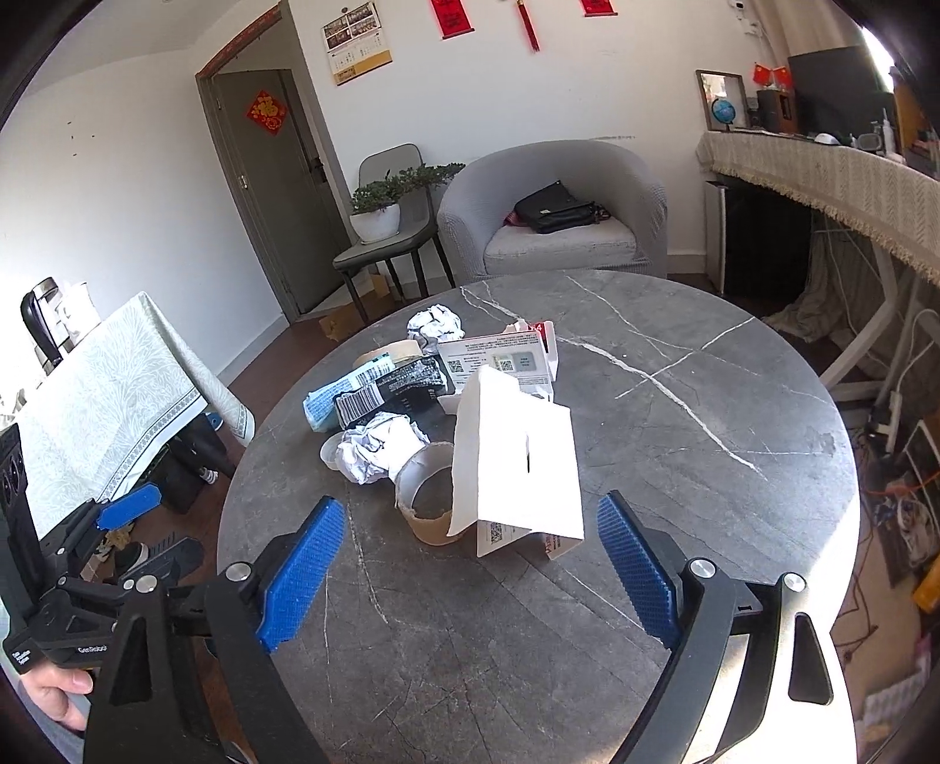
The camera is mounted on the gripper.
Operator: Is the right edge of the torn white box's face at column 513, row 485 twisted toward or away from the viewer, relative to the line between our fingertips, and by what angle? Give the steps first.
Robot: Normal (right, down, forward): [0.49, -0.62, -0.62]
Line between the fingertips: [1.00, 0.00, 0.00]
Result: away from the viewer by 29°
